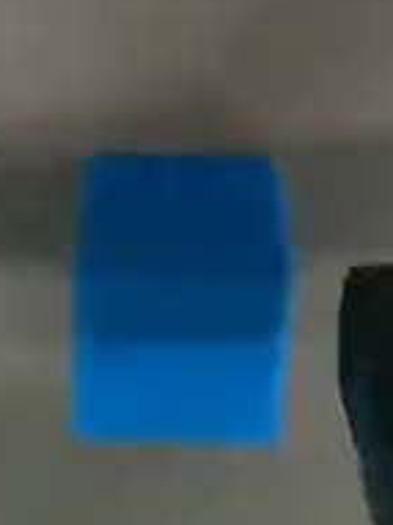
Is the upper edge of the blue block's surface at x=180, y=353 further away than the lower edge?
No
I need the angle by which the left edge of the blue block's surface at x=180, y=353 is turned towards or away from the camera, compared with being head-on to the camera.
2° away
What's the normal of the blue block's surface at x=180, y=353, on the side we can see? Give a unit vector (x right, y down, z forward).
[-0.02, 0.58, -0.81]
